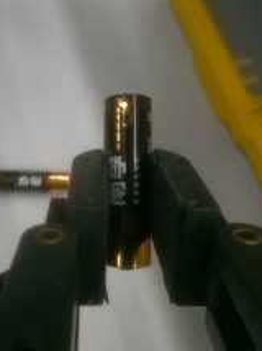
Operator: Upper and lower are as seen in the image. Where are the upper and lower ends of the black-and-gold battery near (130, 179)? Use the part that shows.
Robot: (128, 94) and (131, 268)
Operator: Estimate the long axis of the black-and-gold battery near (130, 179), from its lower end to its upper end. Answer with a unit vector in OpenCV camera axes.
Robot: x=-0.02, y=-1.00, z=0.01
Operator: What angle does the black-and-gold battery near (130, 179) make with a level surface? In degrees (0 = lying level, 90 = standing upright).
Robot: 15°
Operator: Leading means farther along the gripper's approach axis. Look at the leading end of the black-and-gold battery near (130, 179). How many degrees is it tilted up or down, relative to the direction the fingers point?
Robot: up by 68°
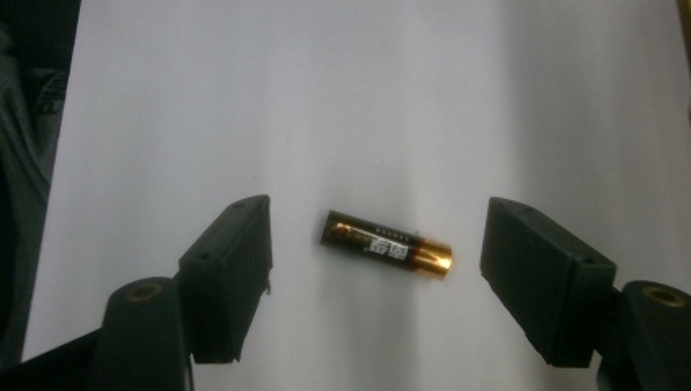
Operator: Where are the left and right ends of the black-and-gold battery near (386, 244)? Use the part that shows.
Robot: (324, 225) and (451, 265)
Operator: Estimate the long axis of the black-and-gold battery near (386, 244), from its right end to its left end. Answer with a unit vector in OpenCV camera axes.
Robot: x=-0.95, y=-0.30, z=-0.08
